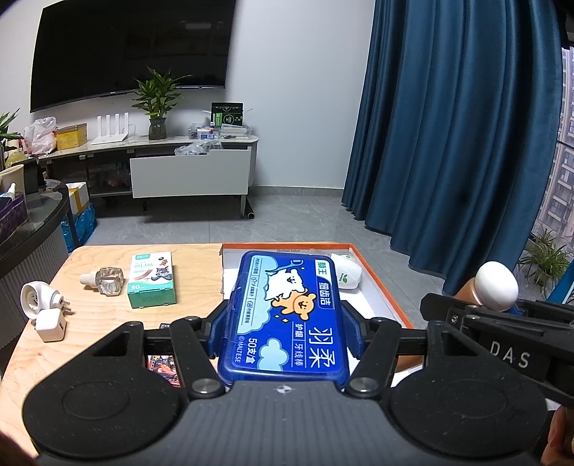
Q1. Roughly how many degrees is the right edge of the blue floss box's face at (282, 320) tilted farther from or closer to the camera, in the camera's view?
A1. 3° farther

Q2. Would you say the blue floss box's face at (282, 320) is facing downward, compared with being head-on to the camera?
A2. No

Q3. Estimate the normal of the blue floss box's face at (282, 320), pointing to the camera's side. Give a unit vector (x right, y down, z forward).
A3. [0.05, -0.81, -0.58]

